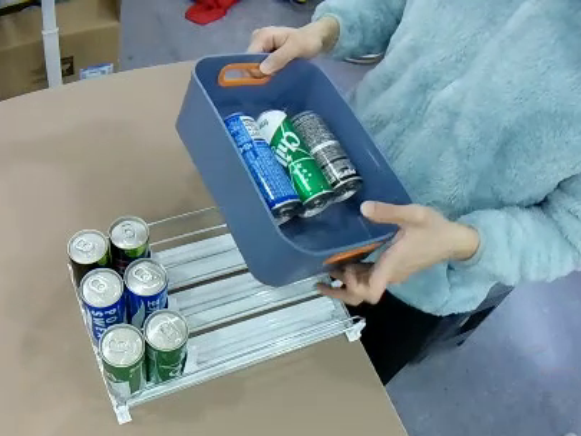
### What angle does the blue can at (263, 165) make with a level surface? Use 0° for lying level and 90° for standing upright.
8 deg.

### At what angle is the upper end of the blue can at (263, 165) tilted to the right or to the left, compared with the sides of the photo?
To the left by 31 deg.

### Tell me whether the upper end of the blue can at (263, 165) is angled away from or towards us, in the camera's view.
Away from us.

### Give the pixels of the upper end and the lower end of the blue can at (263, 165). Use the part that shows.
(232, 114) and (293, 216)

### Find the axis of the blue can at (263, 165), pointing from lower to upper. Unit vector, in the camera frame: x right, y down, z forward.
x=-0.47, y=-0.83, z=0.30

